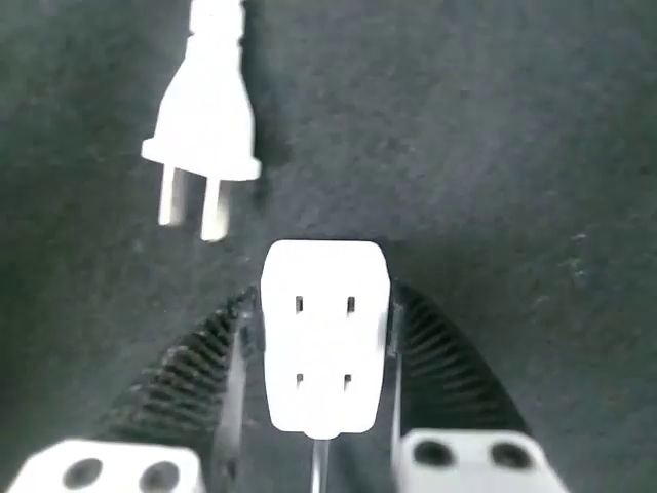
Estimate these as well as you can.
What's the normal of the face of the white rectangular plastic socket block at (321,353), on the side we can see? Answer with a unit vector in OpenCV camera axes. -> (0.00, 0.31, -0.95)
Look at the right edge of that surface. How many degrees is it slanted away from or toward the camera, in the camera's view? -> Toward by 1 degree.
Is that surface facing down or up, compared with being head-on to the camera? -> Down.
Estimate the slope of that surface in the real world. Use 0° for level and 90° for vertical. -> 6 degrees.
